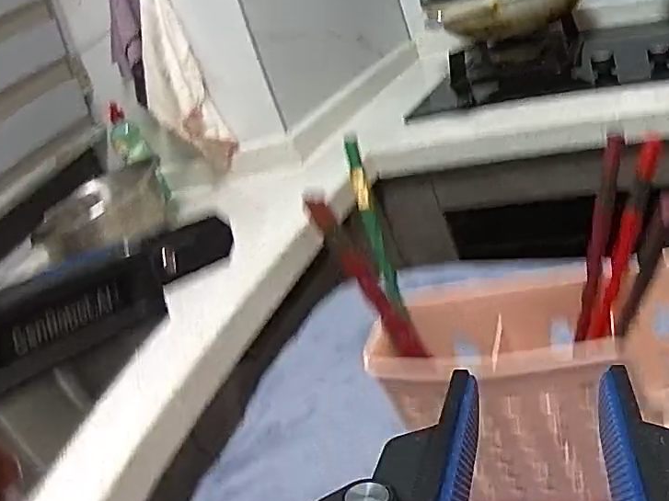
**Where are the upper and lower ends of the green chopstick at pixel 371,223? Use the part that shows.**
347,136 and 397,309

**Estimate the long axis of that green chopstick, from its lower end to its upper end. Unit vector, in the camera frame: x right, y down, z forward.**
x=-0.29, y=-0.95, z=-0.08

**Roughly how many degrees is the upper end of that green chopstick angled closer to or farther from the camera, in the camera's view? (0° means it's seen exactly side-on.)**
3° closer to the camera.

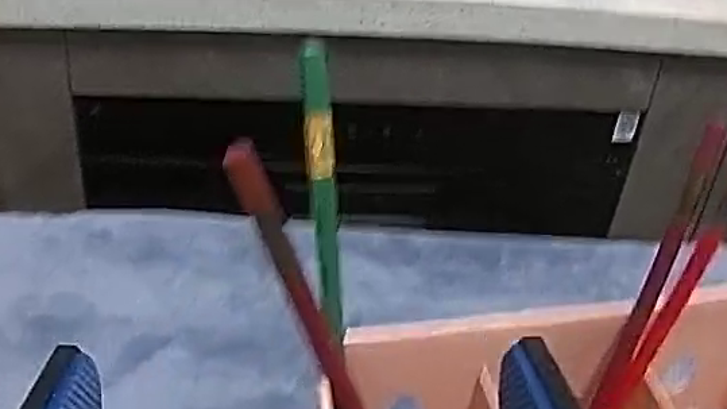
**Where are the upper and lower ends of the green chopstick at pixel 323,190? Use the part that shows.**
311,39 and 334,341

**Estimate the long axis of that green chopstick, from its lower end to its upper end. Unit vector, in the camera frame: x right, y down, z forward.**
x=-0.06, y=-0.95, z=-0.31

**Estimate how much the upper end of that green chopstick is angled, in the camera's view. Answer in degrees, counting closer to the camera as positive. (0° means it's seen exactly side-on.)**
18

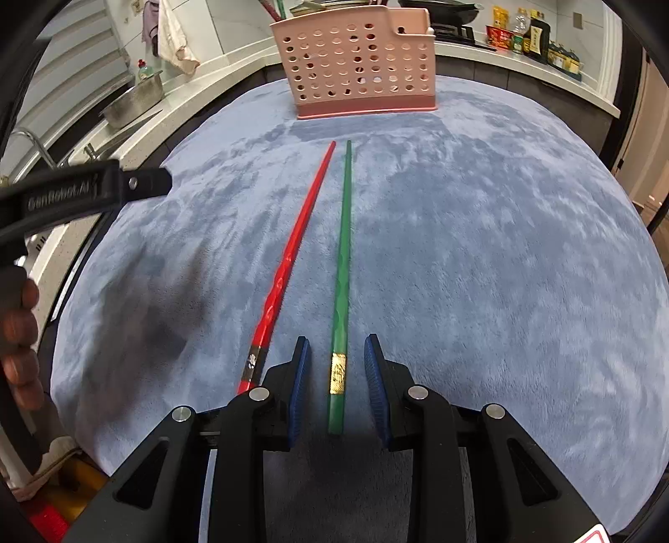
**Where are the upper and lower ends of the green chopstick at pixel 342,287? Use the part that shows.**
349,140 and 334,434

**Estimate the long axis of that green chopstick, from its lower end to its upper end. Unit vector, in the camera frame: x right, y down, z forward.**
x=0.06, y=-0.83, z=0.55

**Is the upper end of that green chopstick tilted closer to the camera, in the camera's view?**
No.

